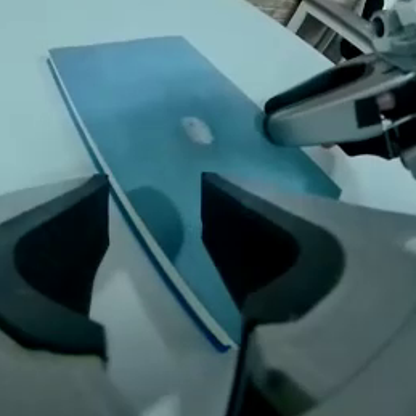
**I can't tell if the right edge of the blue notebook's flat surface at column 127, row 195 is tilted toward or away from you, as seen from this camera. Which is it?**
Away

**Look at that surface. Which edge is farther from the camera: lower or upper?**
The upper edge

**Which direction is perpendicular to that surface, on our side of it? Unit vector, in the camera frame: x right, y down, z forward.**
[0.42, -0.35, -0.84]

